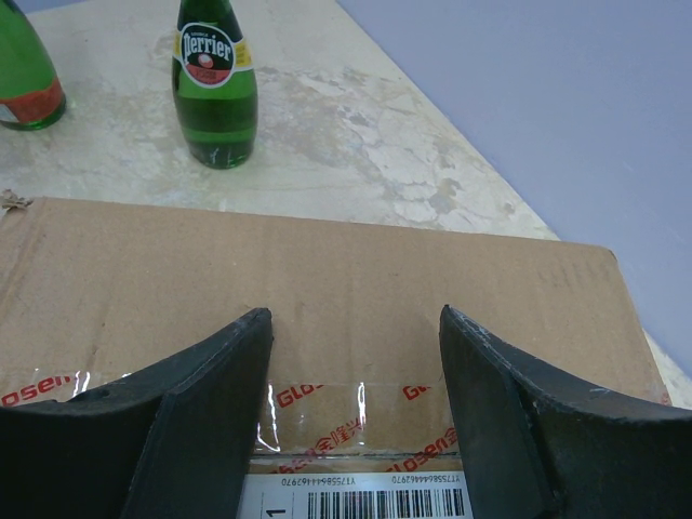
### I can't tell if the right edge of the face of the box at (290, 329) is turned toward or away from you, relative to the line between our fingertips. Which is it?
away

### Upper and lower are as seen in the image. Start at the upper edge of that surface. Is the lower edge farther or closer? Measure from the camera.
closer

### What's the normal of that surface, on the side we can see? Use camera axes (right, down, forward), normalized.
x=0.12, y=-0.51, z=-0.85

